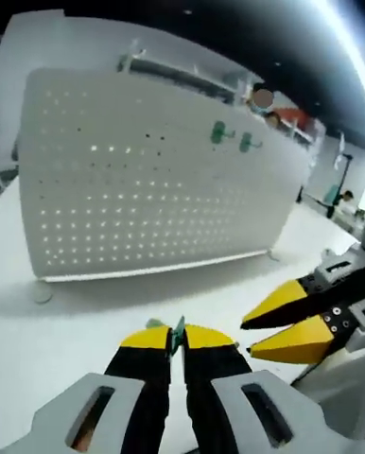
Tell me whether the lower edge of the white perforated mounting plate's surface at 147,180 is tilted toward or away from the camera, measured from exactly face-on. away from the camera
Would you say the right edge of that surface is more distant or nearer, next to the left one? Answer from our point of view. more distant
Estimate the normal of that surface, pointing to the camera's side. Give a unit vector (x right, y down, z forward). (0.46, 0.51, -0.72)
